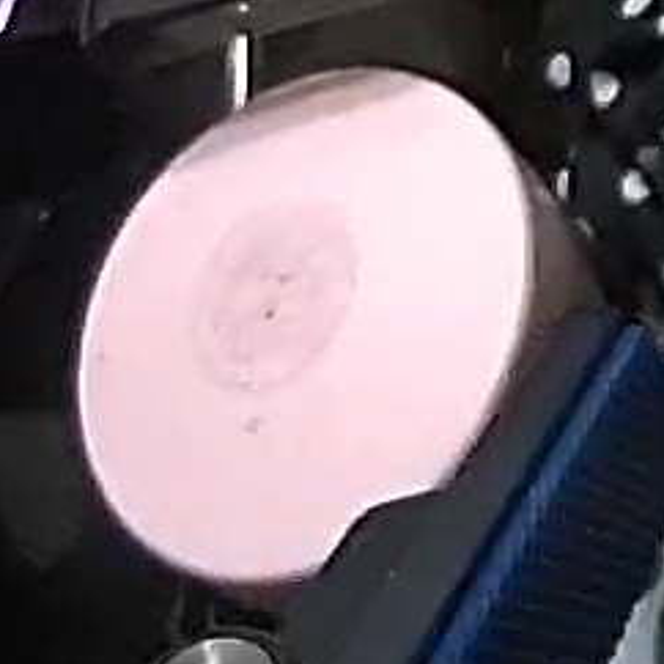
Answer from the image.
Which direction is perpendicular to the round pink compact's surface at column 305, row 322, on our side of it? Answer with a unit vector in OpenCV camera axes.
[-0.55, -0.39, -0.74]

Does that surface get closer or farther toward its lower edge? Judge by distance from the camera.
closer

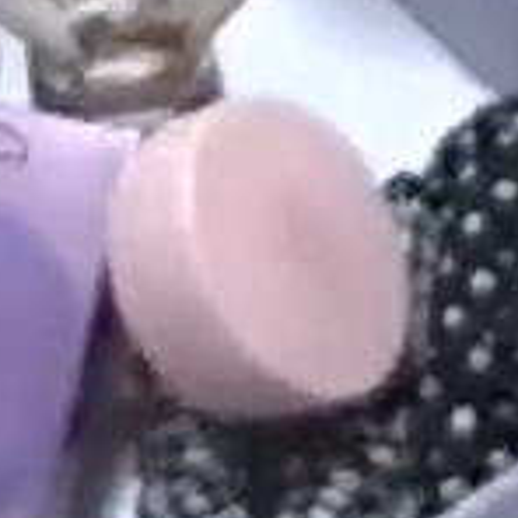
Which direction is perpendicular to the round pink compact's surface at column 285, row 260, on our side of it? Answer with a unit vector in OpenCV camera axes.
[0.69, -0.32, -0.65]

